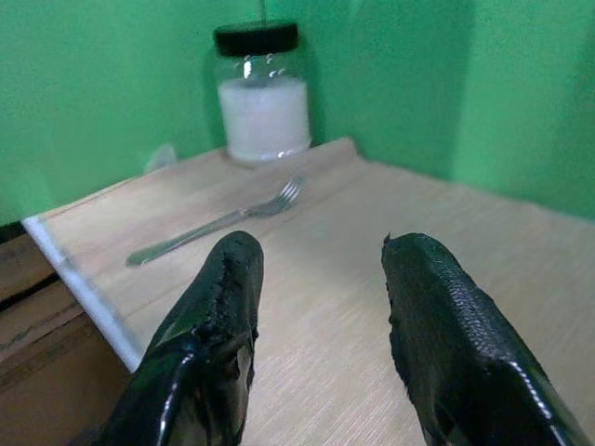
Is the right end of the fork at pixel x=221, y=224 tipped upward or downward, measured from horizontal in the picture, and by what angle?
21° up
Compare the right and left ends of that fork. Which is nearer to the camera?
Left
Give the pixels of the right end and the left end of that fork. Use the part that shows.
x=309, y=190 and x=125, y=261
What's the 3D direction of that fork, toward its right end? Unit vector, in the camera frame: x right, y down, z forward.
(0.85, -0.36, 0.39)
